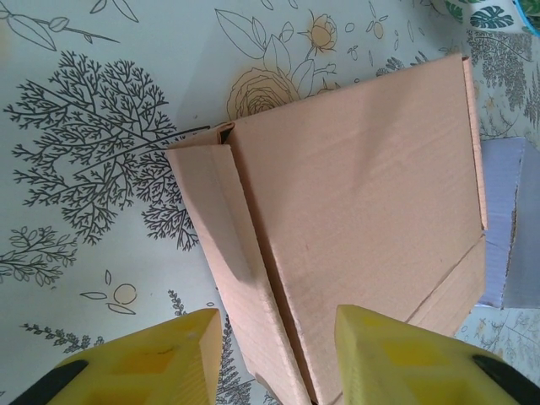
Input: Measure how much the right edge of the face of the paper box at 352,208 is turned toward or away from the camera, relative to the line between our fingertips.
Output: 38° away from the camera
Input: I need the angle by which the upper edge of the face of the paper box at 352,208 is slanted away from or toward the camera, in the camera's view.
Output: 7° toward the camera
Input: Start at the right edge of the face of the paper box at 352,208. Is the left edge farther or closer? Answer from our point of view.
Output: closer
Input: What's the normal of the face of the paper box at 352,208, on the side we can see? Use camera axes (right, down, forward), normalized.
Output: [0.59, 0.06, -0.80]
